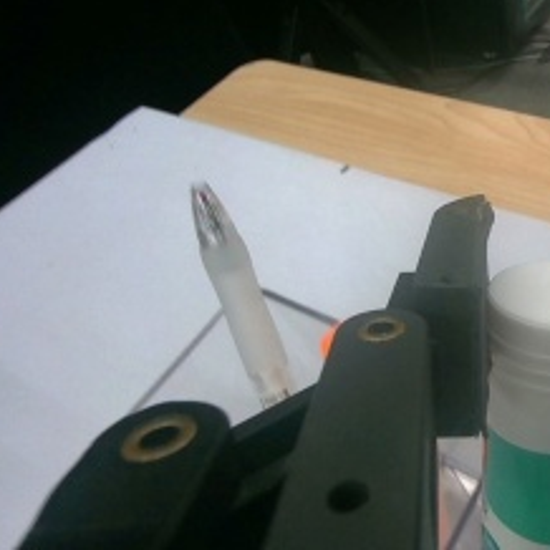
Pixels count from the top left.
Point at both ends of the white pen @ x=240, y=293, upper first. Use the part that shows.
x=199, y=183 and x=281, y=400
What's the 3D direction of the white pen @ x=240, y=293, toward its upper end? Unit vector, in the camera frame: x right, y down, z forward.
x=-0.30, y=-0.91, z=-0.28
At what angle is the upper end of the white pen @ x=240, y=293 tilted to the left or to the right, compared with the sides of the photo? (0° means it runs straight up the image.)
21° left
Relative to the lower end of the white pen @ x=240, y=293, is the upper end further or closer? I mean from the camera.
closer
